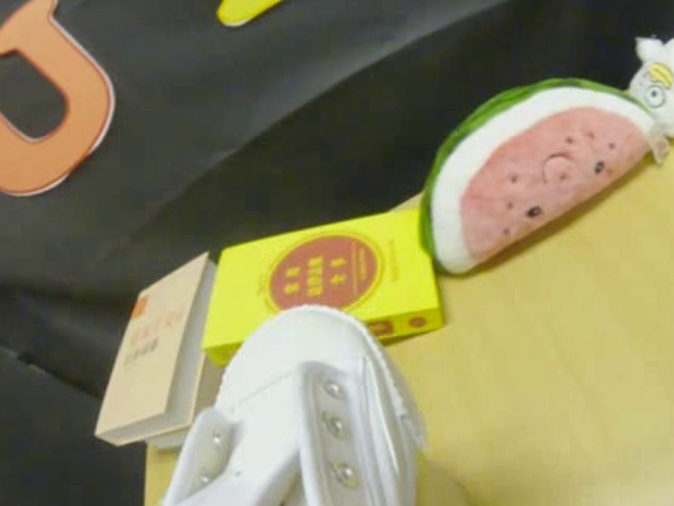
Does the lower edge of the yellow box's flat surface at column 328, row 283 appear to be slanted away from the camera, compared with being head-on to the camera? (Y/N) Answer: N
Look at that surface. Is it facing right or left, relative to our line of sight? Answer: left
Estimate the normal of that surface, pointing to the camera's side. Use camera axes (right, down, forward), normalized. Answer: (-0.29, -0.66, -0.69)
